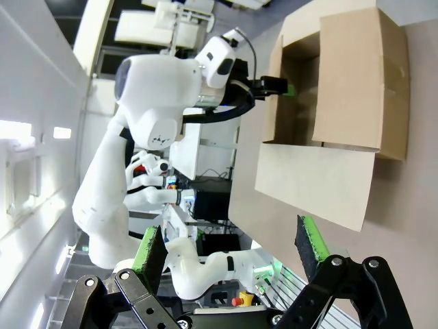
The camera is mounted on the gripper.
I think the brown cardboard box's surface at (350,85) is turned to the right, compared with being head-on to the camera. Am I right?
no

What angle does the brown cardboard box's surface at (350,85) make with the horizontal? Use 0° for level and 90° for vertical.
16 degrees

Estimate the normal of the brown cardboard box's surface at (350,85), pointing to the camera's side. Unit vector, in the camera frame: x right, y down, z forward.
x=-0.80, y=-0.04, z=-0.60

